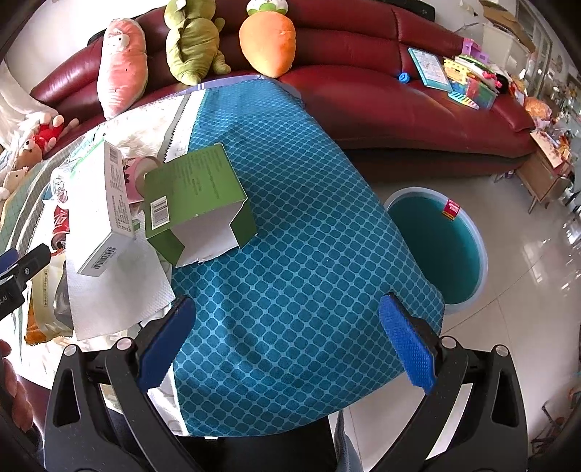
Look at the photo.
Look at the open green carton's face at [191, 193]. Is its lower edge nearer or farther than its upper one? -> nearer
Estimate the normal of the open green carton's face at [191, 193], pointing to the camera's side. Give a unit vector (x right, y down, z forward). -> x=0.01, y=-0.52, z=-0.85
